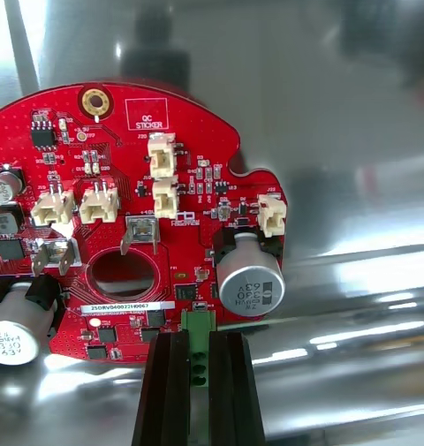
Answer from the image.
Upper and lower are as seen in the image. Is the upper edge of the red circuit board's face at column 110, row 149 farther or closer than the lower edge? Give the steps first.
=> Normal (right, down, forward): x=0.09, y=0.50, z=-0.86
Result: Closer
